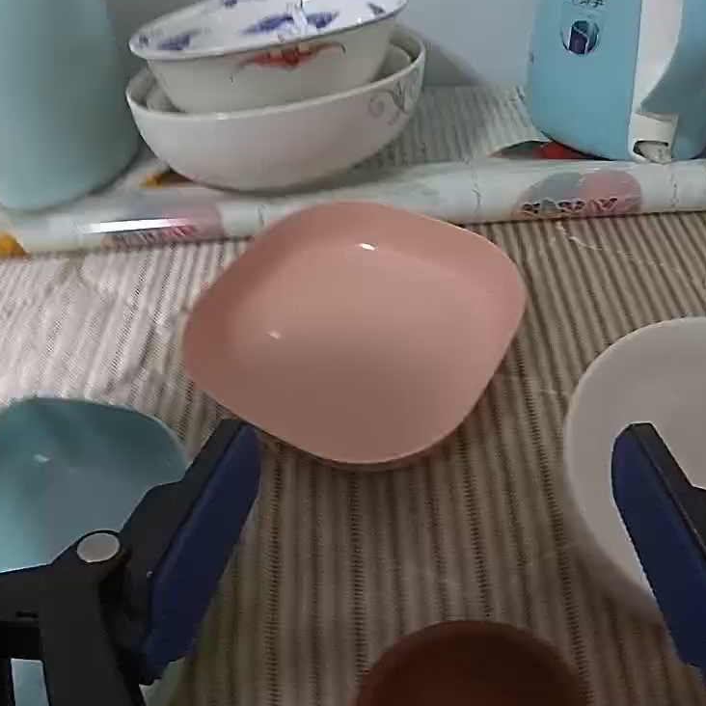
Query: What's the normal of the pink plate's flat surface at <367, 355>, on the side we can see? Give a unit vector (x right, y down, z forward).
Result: (-0.10, -0.62, -0.78)
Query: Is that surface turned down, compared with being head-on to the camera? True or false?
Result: false
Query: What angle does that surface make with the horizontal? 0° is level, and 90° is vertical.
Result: 0°
